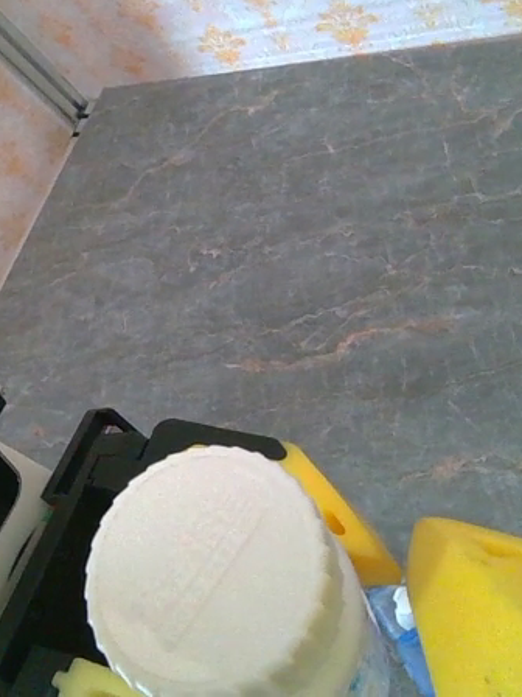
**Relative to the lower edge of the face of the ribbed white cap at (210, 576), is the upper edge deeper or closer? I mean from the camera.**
deeper

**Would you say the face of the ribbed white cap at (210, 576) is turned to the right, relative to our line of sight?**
no

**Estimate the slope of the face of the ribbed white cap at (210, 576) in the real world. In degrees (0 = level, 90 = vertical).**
20°

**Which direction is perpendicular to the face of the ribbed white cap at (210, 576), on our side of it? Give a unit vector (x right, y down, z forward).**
(-0.18, -0.59, -0.79)

